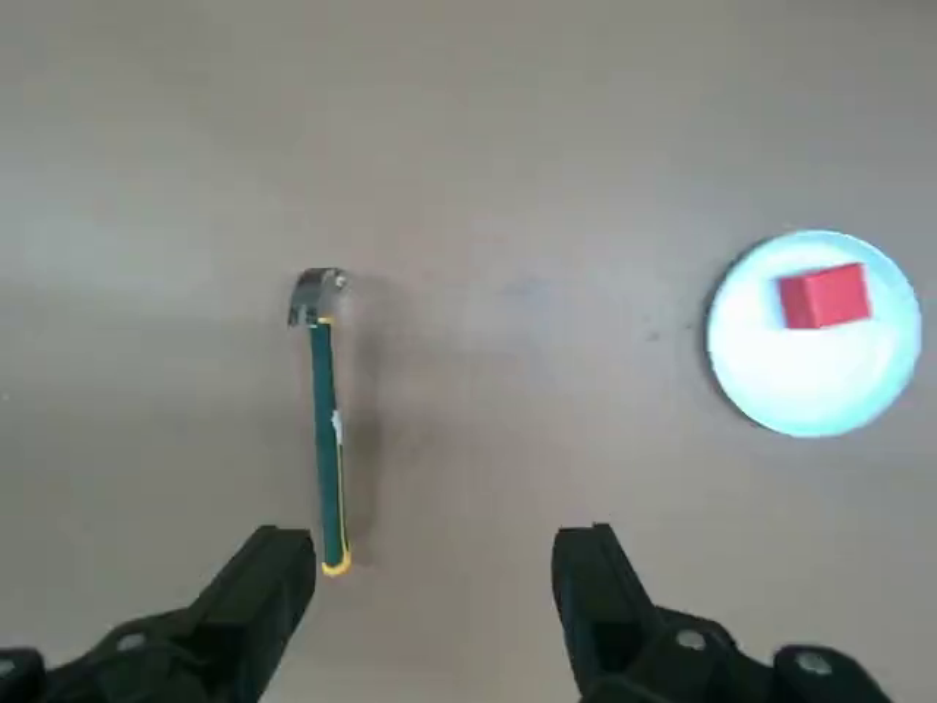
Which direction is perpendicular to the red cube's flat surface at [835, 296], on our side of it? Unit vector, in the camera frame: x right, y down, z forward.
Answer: [-0.02, 0.04, -1.00]
